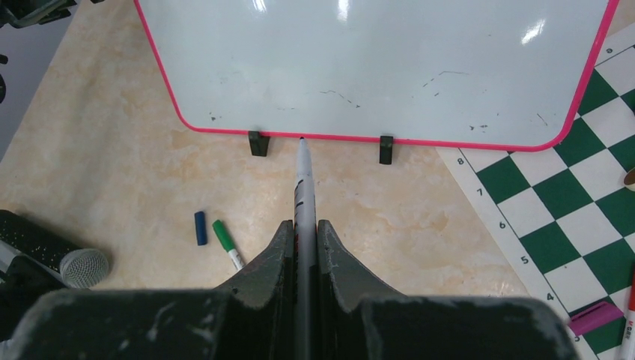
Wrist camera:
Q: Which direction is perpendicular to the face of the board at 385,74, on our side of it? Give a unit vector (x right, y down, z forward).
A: [-0.32, 0.57, -0.76]
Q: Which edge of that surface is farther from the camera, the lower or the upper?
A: lower
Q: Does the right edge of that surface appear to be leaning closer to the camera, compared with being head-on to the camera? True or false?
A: true
